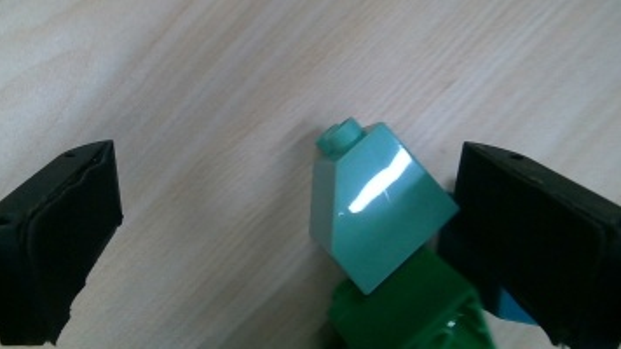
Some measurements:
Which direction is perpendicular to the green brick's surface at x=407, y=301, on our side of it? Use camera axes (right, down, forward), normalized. x=-0.35, y=-0.35, z=-0.87
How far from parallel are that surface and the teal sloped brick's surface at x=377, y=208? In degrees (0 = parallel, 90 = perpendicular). 37°
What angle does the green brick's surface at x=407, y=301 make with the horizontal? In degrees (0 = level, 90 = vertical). 38°
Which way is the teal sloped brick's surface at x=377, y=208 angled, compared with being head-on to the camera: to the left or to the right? Right
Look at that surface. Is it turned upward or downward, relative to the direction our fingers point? Up
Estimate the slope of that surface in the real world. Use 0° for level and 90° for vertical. 1°
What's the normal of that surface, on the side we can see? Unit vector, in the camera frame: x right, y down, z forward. x=0.15, y=0.03, z=-0.99
